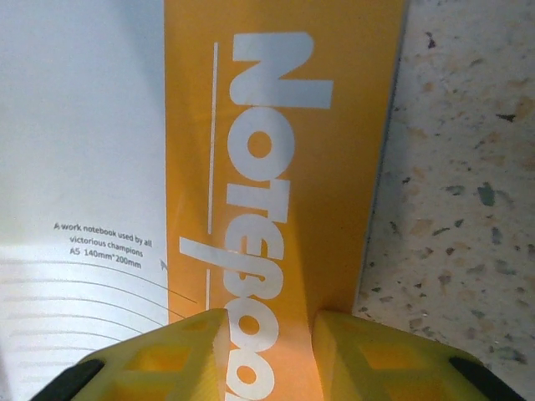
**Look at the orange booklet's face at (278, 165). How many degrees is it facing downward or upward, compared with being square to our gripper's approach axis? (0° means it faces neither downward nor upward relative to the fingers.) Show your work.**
Normal (right, down, forward): x=-0.38, y=0.22, z=-0.90
Fingers: x=0.01, y=-0.43, z=0.90
Result: Upward by 12°.

